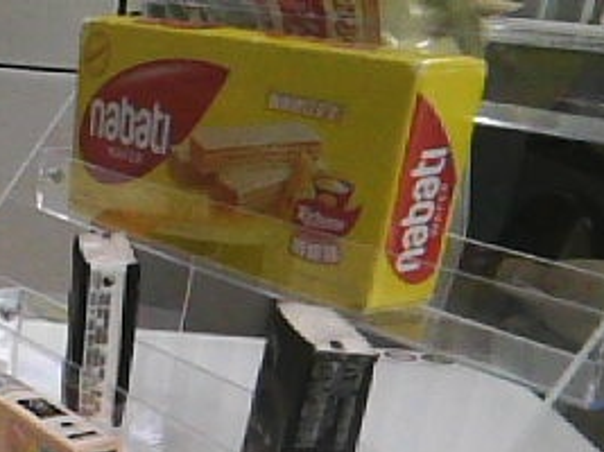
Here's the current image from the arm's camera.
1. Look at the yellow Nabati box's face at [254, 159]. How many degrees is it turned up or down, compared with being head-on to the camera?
2° down
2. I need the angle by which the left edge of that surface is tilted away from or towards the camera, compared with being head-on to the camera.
45° away
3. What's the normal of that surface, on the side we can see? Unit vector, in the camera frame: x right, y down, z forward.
[-0.68, 0.05, -0.73]
